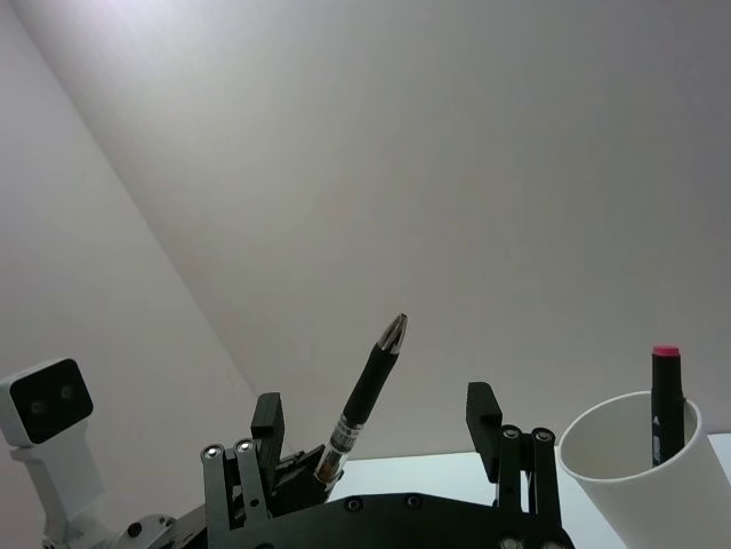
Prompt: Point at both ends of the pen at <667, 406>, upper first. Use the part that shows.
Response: <666, 346> and <668, 469>

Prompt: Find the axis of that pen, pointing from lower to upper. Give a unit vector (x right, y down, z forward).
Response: x=0.01, y=-1.00, z=0.04

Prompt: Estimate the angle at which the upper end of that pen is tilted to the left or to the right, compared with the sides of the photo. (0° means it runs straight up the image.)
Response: Left by 1°

